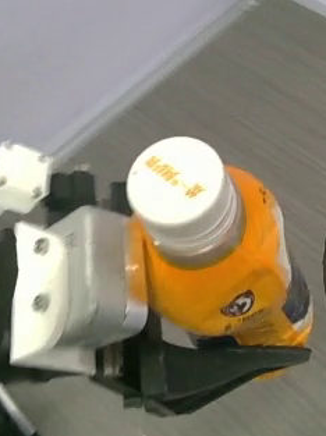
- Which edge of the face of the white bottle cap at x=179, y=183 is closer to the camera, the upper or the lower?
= The lower edge
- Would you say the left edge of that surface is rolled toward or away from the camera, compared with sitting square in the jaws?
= Away from the camera
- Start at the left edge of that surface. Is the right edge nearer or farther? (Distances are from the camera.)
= Nearer
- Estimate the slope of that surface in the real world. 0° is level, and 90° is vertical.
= 7°
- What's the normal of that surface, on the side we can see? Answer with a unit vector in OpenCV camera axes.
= (-0.28, -0.41, -0.87)
